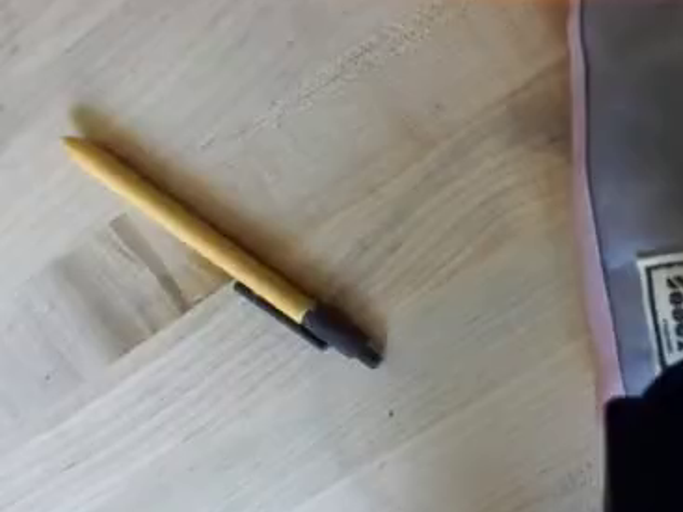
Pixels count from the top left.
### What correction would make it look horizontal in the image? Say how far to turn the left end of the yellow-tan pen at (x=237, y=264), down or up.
turn it down by 36°

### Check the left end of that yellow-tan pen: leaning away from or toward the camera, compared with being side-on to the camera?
away

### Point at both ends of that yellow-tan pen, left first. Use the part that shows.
(x=64, y=138) and (x=377, y=365)

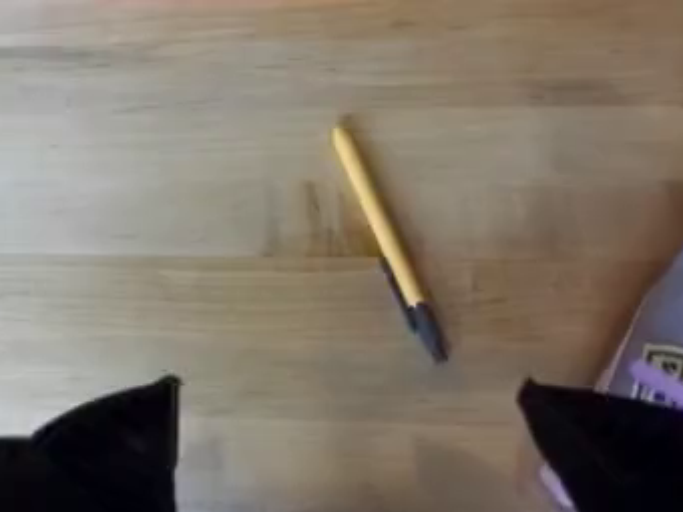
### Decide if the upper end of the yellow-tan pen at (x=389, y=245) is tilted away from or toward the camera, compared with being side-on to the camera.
away

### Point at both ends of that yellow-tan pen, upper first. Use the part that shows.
(x=336, y=126) and (x=440, y=362)

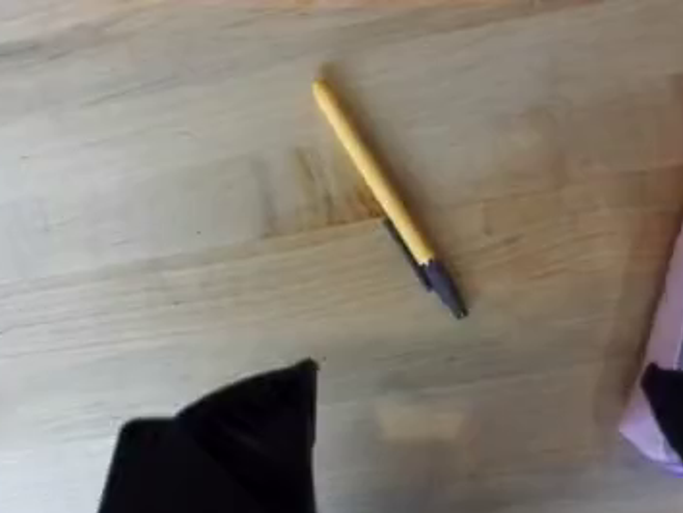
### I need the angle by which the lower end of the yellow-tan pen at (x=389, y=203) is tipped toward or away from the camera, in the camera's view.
toward by 14°

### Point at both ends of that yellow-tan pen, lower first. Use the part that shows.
(x=460, y=319) and (x=315, y=81)

